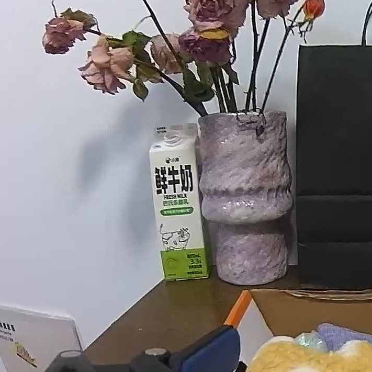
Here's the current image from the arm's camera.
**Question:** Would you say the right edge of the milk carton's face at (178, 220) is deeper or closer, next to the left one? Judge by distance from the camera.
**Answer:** Closer.

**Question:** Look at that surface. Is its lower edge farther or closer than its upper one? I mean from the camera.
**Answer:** Farther.

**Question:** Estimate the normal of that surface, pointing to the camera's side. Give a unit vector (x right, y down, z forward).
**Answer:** [-0.22, 0.12, -0.97]

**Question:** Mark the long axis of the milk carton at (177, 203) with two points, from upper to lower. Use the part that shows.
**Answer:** (170, 125) and (188, 280)

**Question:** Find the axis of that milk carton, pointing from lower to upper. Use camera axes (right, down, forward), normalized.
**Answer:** [-0.11, -0.99, -0.09]

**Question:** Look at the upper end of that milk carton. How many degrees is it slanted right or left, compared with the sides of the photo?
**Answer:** 7° left.

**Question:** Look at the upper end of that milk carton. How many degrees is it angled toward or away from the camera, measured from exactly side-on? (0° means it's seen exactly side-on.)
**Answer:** 7° toward.

